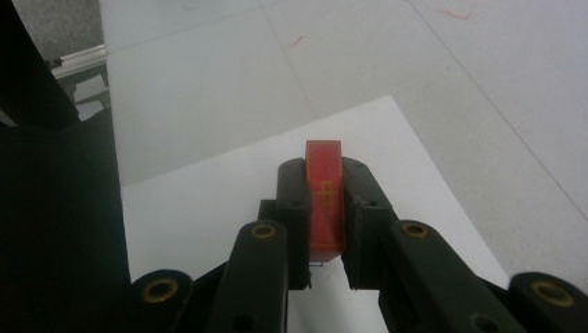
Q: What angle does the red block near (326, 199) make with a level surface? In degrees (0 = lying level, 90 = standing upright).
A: 5°
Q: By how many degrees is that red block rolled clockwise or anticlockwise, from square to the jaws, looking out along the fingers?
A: anticlockwise by 2°
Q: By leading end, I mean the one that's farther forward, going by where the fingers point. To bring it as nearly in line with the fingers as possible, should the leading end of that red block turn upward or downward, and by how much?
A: turn it downward by 52°
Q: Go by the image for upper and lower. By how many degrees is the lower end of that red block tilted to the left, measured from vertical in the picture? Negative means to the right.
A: -3
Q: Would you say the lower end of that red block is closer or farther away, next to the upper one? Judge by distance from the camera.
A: closer
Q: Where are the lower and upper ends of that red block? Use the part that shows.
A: (330, 261) and (322, 140)
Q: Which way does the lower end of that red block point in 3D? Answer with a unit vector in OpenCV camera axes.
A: x=0.02, y=0.94, z=-0.35
